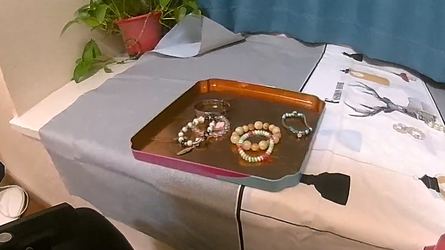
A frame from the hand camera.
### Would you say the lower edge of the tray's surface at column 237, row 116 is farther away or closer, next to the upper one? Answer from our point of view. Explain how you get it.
Normal (right, down, forward): x=-0.08, y=-0.85, z=-0.52
Result: Closer.

